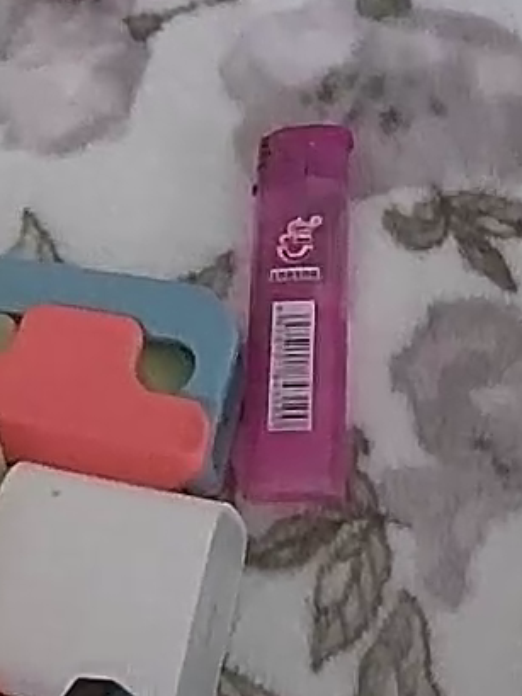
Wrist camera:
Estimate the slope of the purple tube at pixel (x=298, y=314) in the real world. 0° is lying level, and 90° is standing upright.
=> 0 degrees
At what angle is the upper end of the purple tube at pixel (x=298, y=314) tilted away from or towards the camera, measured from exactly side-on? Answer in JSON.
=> {"direction": "away", "degrees": 24}
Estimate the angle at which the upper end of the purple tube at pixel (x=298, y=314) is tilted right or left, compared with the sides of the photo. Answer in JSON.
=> {"direction": "right", "degrees": 3}
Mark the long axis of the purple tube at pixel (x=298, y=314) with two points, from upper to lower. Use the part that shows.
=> (x=310, y=124) and (x=291, y=504)
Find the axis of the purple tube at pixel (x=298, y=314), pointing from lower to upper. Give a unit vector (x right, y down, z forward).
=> [0.05, -0.93, 0.37]
